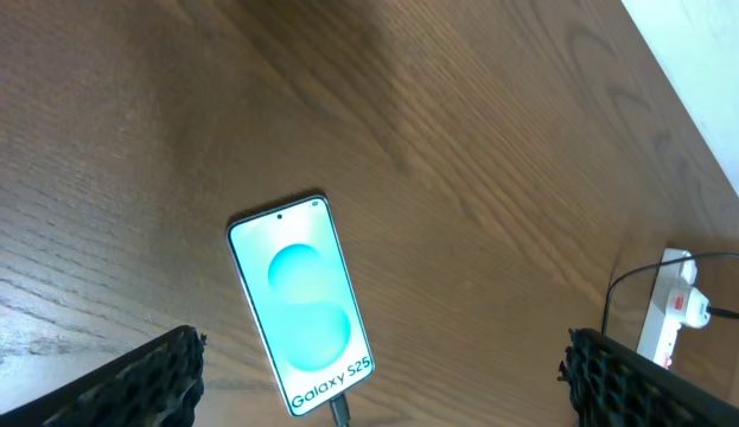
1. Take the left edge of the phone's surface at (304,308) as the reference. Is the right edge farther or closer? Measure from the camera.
farther
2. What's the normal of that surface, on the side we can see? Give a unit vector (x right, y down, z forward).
x=0.49, y=0.06, z=-0.87
